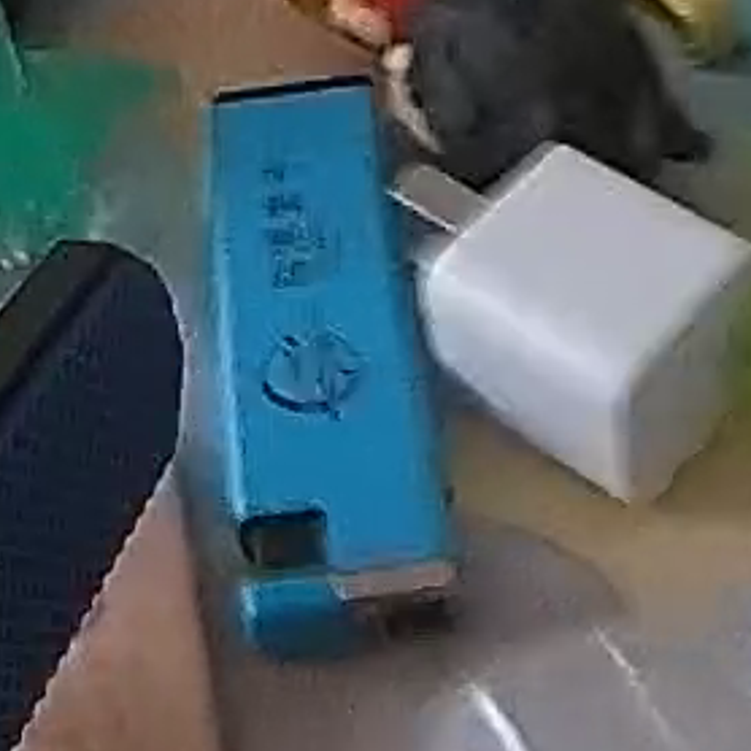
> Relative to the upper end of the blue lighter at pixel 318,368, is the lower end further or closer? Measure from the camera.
closer
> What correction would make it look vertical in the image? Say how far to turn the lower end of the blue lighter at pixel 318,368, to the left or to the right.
turn it to the left by 8 degrees
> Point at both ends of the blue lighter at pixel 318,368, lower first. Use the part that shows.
365,649 and 283,84
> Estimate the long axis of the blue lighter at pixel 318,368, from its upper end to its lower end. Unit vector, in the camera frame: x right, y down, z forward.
(0.12, 0.79, -0.60)
